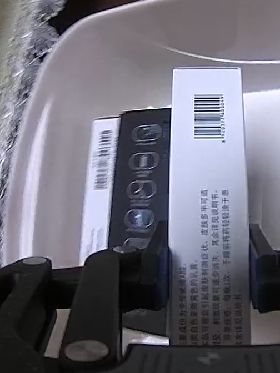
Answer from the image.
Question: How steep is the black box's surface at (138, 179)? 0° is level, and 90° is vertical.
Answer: 0°

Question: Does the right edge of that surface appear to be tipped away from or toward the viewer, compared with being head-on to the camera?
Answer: Toward

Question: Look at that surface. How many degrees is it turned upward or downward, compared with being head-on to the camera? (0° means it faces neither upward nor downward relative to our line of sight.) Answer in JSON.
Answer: {"direction": "up", "degrees": 13}

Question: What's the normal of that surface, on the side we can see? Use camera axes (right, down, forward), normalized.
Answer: x=-0.54, y=-0.17, z=-0.82

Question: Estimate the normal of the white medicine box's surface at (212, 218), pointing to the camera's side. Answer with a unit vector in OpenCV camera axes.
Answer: x=-0.15, y=-0.23, z=-0.96

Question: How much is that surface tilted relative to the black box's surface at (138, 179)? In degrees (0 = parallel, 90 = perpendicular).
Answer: 24°

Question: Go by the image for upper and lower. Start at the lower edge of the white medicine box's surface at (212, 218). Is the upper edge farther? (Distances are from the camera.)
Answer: Yep

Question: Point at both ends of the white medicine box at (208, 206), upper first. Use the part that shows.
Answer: (207, 67) and (210, 345)

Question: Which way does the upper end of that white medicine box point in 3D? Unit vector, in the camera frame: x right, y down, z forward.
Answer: x=0.04, y=-0.97, z=0.23

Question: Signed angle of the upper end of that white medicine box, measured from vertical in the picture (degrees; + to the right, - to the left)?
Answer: -1

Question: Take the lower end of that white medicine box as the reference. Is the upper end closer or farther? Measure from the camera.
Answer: Farther

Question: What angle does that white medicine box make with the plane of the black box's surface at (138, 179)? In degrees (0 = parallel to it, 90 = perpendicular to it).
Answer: 2°

